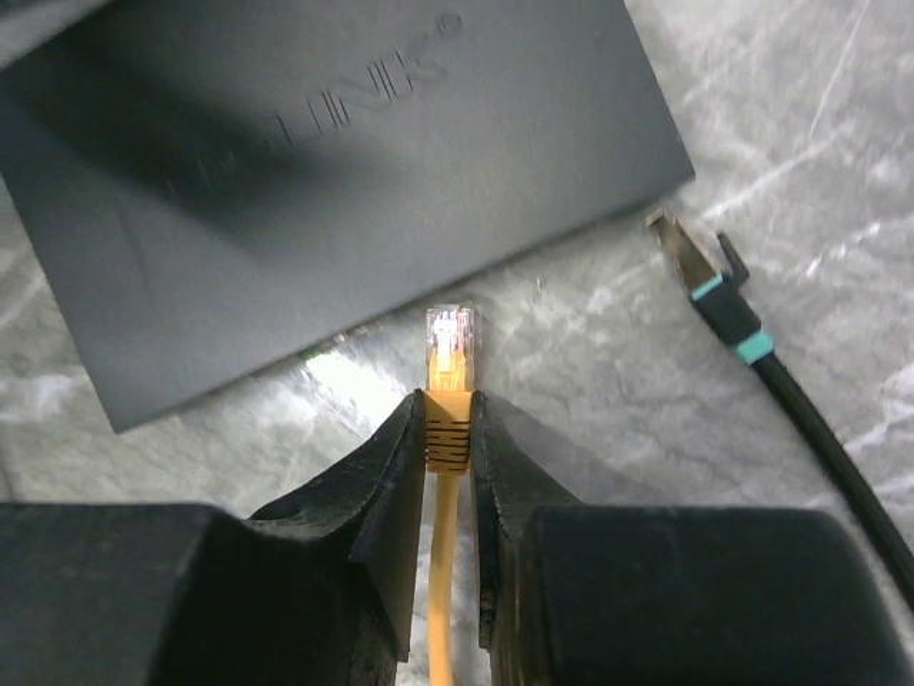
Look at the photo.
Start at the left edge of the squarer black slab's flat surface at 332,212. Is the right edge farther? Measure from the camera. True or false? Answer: False.
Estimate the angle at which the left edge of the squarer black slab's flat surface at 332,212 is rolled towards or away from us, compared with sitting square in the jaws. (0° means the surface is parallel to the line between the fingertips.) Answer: Away from us by 6°.
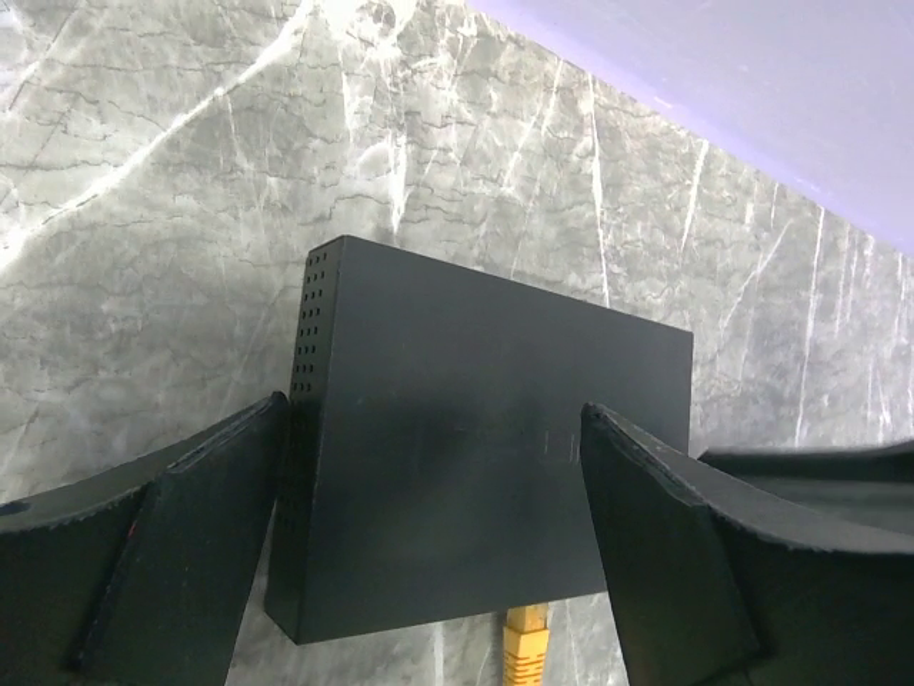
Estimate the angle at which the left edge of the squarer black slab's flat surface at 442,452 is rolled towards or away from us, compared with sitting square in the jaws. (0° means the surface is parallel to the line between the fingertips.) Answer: Towards us by 37°.
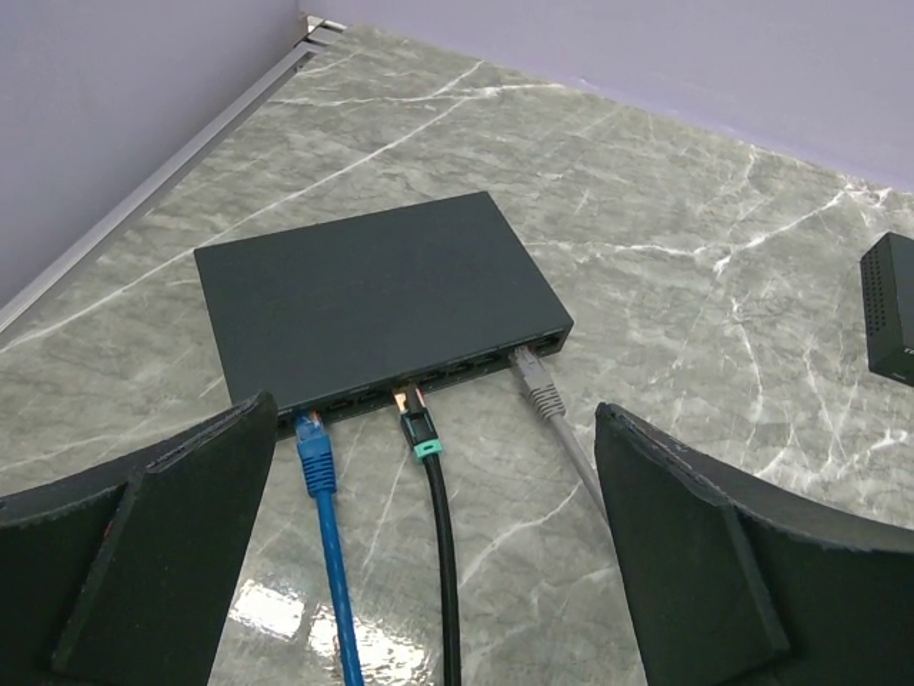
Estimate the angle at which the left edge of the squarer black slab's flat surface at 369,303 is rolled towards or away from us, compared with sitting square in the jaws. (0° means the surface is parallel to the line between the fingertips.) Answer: Towards us by 7°.
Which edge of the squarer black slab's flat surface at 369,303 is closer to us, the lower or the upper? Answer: The lower edge.
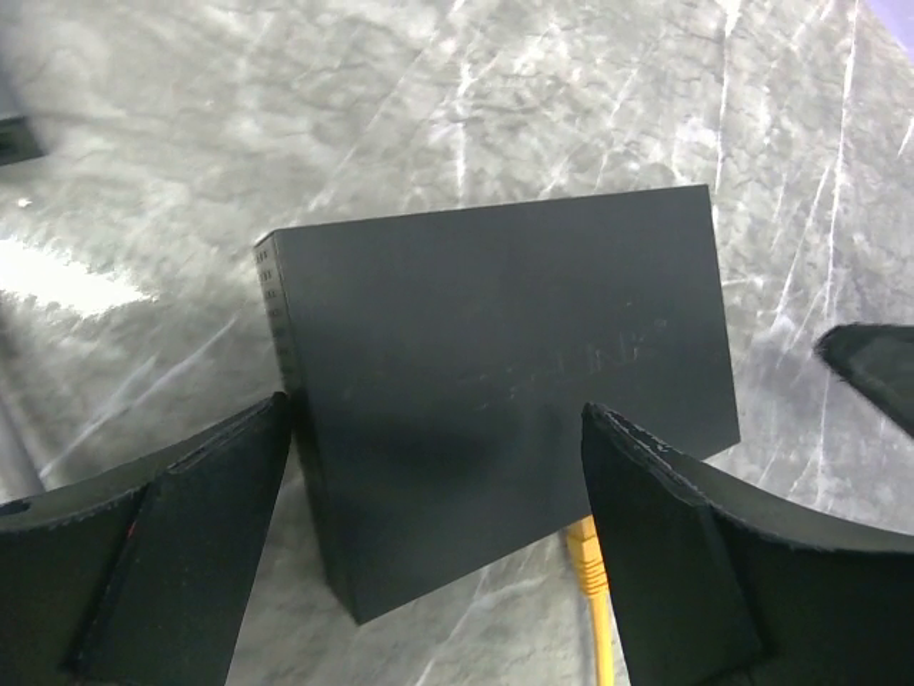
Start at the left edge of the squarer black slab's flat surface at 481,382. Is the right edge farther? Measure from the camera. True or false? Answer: True.
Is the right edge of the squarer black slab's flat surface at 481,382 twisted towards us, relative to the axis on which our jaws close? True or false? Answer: False.
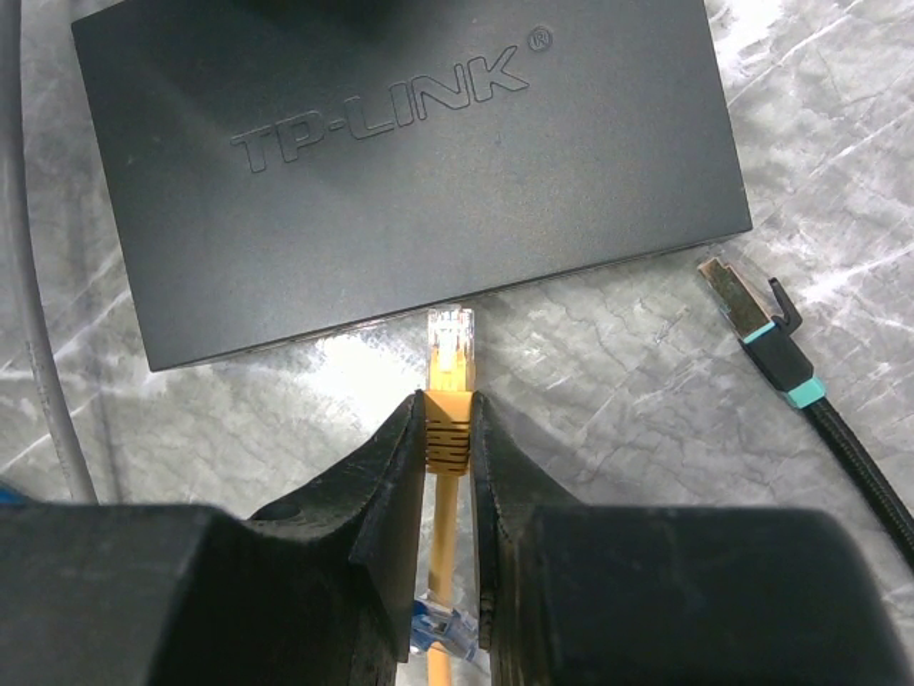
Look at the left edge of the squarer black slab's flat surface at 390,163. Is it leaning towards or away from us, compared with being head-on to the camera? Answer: Away from us.
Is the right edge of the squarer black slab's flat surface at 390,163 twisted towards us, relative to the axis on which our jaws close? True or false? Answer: True.
